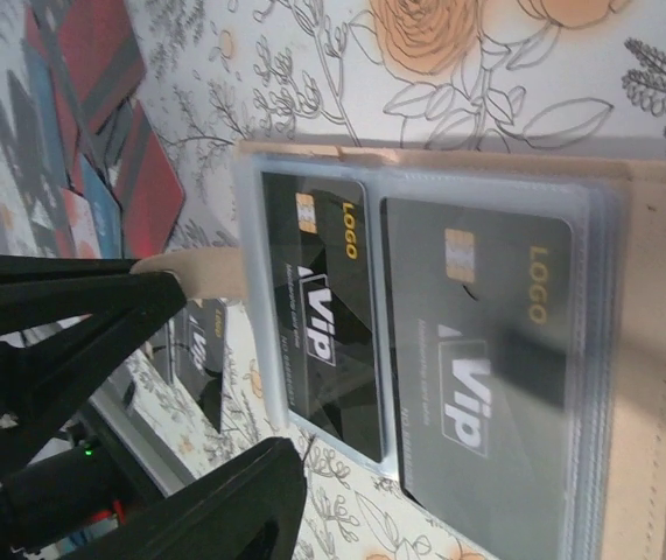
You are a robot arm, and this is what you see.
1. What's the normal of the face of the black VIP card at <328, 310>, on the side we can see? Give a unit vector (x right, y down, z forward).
[-0.82, 0.23, -0.53]
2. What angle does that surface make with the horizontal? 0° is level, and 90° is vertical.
0°
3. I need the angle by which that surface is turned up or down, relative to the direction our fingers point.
9° up
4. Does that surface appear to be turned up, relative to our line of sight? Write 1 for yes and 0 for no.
0
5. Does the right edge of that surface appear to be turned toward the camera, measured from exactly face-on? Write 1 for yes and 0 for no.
1
